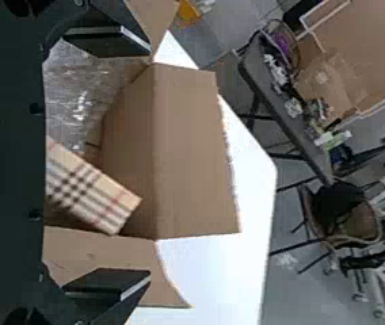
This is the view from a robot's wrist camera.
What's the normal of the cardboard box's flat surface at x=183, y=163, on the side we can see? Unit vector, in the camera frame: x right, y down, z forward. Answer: [0.46, -0.55, -0.69]
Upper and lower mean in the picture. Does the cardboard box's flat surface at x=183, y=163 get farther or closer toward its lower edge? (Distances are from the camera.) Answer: Closer
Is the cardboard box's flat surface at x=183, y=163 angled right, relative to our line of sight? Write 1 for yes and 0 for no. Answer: 1
